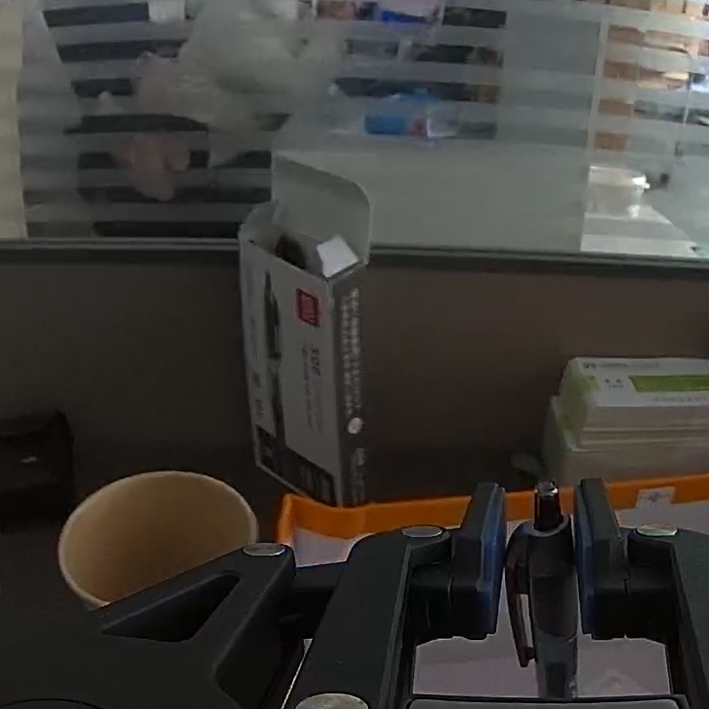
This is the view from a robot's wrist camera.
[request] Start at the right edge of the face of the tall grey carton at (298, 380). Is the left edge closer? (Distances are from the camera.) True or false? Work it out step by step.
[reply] Normal (right, down, forward): [-0.72, 0.36, -0.59]
Result: False
